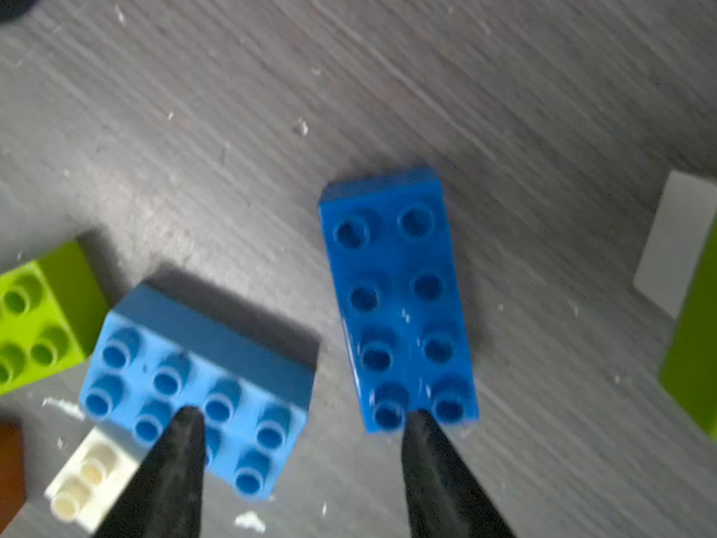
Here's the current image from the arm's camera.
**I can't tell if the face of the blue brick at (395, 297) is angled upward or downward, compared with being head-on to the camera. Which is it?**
downward

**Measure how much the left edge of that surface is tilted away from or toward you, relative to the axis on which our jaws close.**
3 degrees away from me

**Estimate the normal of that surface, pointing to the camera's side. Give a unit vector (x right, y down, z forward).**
[0.00, 0.39, -0.92]

